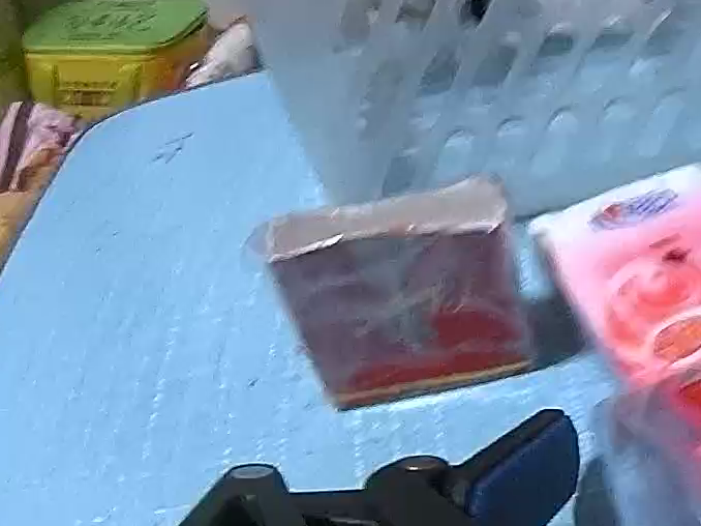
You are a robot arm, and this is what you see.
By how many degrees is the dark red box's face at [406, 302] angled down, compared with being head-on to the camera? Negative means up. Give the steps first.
Normal (right, down, forward): x=-0.12, y=0.57, z=-0.82
Result: 37
